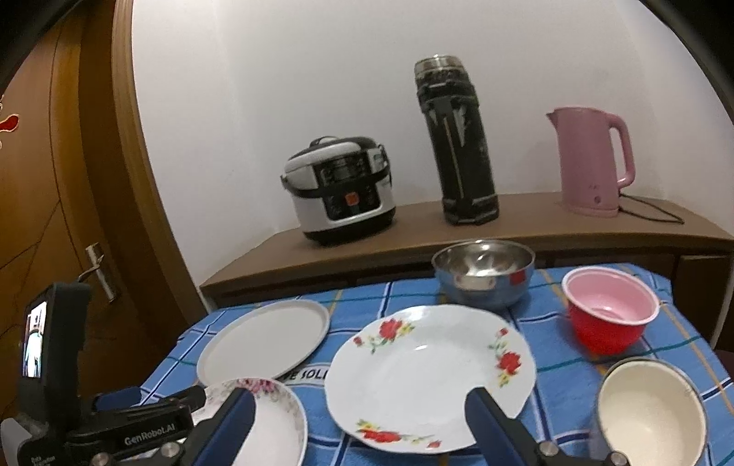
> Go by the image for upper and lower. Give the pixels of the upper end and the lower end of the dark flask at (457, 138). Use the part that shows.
(430, 55) and (474, 225)
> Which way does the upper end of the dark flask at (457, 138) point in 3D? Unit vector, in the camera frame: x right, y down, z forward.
[-0.27, -0.94, -0.22]
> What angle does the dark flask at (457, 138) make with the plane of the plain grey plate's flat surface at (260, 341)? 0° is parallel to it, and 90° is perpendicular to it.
87 deg.
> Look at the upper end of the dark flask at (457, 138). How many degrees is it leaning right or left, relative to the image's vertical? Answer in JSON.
{"direction": "left", "degrees": 15}
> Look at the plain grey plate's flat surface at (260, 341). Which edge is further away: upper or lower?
Upper.
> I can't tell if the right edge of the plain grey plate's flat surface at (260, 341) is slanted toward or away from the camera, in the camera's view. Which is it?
Toward.
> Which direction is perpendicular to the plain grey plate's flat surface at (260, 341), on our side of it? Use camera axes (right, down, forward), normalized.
[-0.23, -0.94, -0.25]
